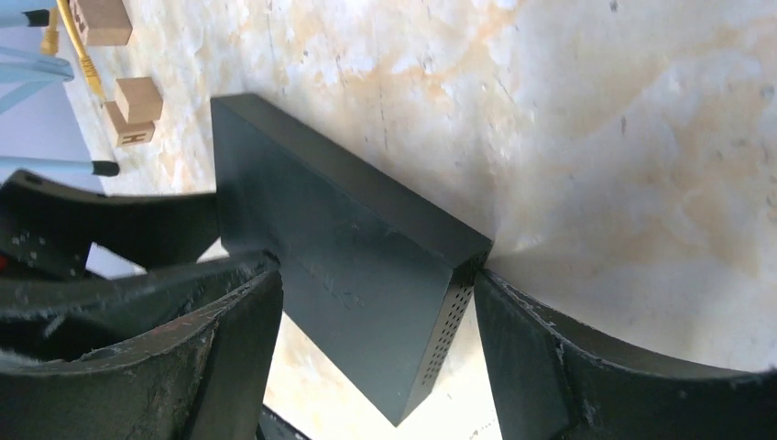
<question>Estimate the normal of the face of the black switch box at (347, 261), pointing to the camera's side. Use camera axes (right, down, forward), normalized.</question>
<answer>[-0.67, 0.31, -0.67]</answer>
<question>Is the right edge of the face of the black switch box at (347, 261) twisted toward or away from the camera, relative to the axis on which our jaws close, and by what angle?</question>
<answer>43° toward</answer>
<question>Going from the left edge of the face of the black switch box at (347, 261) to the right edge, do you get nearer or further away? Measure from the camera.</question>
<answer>Nearer</answer>
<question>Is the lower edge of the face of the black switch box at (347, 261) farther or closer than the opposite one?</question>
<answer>Farther</answer>
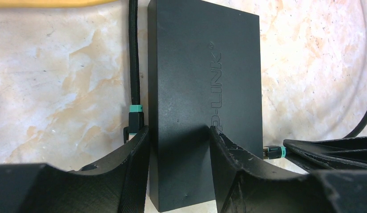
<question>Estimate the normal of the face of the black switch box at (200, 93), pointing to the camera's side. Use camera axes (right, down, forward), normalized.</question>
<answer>[0.41, -0.02, -0.91]</answer>
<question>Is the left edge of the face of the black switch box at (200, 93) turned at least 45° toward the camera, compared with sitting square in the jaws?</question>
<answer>Nope</answer>
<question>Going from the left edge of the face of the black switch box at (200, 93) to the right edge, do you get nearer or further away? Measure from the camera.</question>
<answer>Further away</answer>
